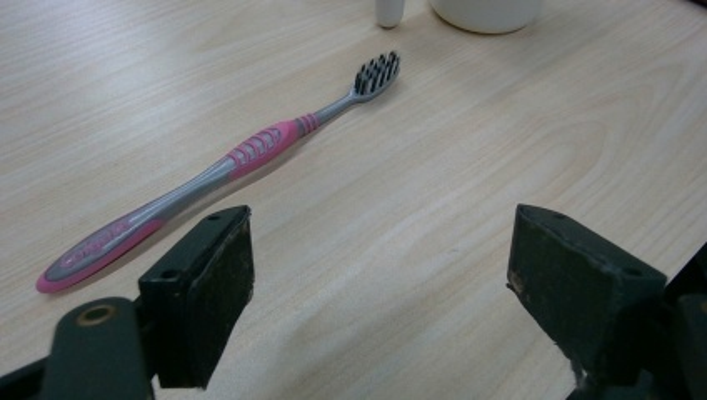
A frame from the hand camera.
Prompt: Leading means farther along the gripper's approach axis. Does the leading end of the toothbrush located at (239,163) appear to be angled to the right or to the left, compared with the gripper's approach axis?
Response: to the right

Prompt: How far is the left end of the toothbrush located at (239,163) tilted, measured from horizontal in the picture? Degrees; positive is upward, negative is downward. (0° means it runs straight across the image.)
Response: -31

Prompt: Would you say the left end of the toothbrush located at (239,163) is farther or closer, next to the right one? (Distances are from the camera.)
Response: closer

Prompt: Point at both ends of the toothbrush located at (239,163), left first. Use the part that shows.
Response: (34,286) and (403,65)

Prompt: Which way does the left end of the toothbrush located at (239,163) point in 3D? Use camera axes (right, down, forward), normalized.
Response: [-0.75, 0.55, -0.36]

